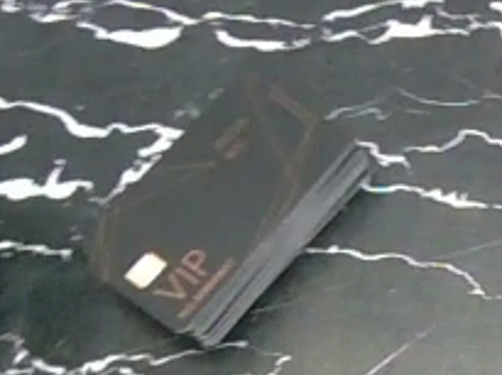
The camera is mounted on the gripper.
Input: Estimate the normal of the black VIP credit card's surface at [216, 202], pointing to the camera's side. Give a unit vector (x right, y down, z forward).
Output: (-0.35, -0.56, -0.75)
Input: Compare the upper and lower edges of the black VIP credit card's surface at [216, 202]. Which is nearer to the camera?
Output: the lower edge
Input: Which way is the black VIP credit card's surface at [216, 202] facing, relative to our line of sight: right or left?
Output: left
